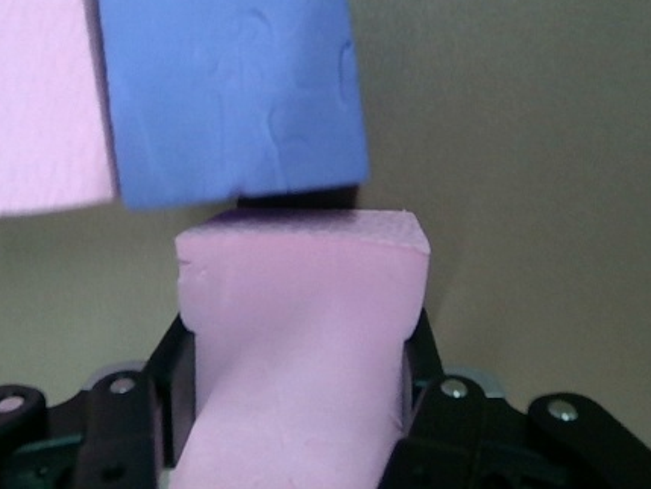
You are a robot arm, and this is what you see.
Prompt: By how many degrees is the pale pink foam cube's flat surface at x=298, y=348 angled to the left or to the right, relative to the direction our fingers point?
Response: 2 degrees to the left

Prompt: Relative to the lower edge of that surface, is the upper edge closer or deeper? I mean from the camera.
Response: closer

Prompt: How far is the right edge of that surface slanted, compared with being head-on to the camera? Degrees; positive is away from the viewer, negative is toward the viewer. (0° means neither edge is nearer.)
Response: -7

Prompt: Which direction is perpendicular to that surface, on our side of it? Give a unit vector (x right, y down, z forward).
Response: (-0.07, 0.21, -0.98)

